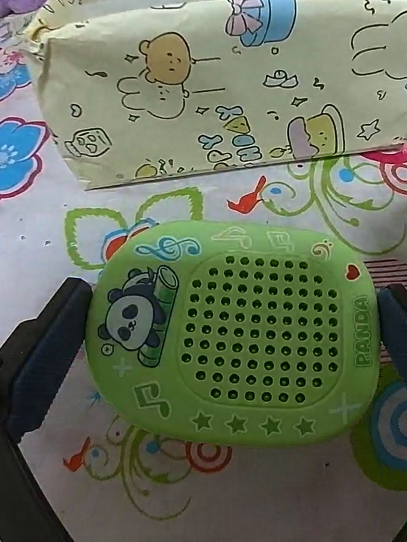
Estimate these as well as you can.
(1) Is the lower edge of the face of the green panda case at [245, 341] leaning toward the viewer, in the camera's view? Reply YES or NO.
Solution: YES
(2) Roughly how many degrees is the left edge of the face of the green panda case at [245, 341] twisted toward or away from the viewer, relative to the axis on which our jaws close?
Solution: 0°
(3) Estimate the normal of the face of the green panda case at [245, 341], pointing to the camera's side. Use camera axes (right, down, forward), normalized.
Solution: x=-0.05, y=-0.42, z=-0.91
